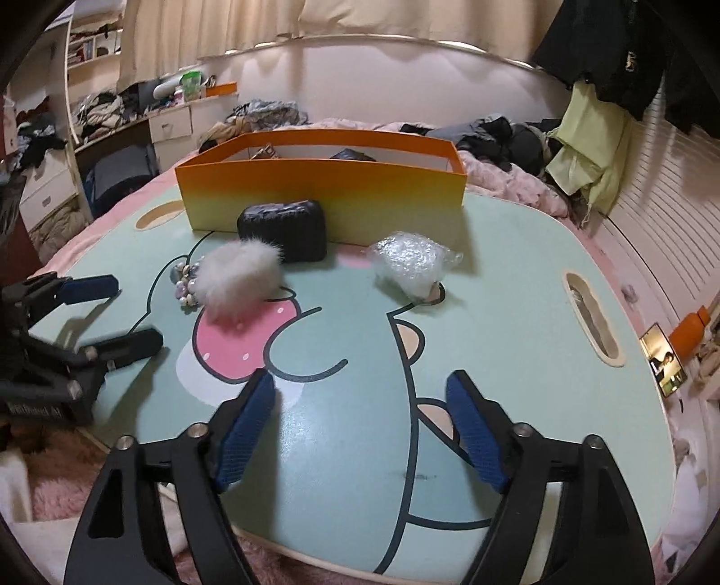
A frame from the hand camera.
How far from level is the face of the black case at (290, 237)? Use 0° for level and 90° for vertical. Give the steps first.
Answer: Normal (right, down, forward): x=0.10, y=0.66, z=-0.75
Up: x=0.03, y=-0.72, z=-0.69
Result: 88 degrees
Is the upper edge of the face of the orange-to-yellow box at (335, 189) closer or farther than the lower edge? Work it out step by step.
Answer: Normal (right, down, forward): x=-0.20, y=0.72, z=-0.67
Result: closer
